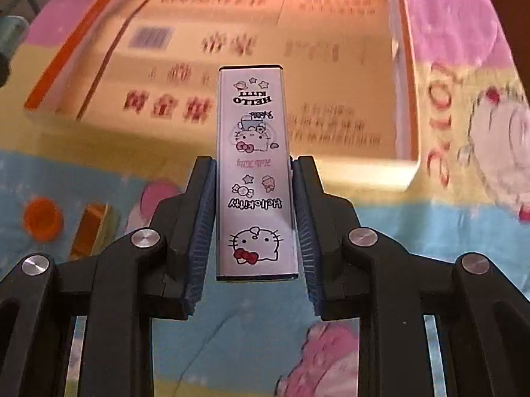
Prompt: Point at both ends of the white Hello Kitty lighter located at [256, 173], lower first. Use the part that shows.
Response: [260, 281] and [252, 65]

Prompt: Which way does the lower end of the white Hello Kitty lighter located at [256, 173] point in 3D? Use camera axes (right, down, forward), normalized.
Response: x=0.04, y=0.97, z=-0.26

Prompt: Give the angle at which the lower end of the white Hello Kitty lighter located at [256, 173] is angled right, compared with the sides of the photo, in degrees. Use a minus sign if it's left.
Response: 2

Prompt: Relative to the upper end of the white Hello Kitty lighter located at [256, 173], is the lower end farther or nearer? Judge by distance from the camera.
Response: nearer

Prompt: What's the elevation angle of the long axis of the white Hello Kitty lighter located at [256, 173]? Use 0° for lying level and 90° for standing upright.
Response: 9°

